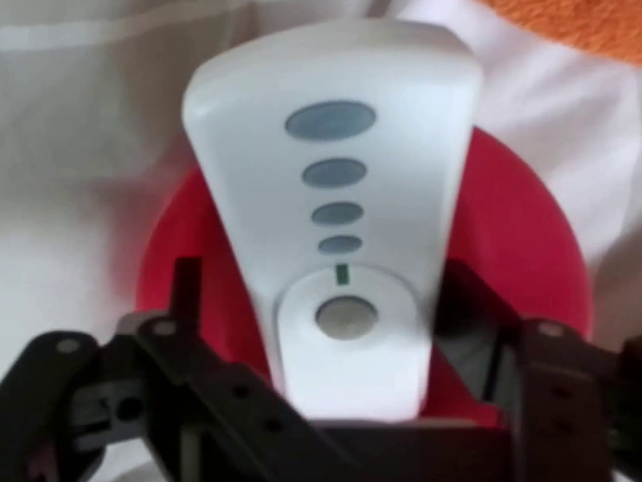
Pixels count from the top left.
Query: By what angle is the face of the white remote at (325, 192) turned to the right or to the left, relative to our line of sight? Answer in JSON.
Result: {"direction": "right", "degrees": 5}
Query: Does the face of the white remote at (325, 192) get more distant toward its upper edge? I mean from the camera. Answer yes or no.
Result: no
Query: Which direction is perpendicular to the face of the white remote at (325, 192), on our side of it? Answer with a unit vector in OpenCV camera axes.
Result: [0.06, 0.66, -0.75]
